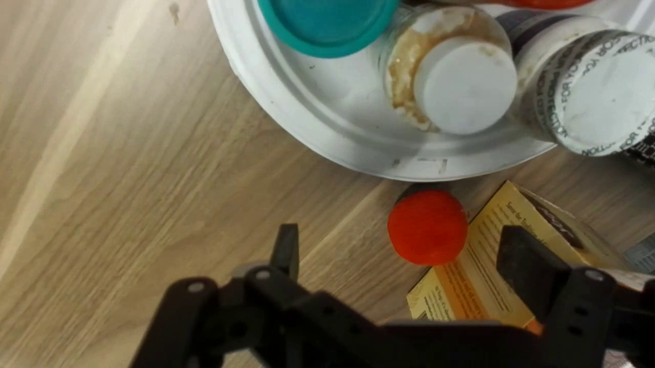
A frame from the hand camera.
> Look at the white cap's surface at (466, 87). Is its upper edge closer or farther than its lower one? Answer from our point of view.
Closer
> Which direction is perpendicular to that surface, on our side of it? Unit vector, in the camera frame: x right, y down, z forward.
[-0.01, 0.46, -0.89]
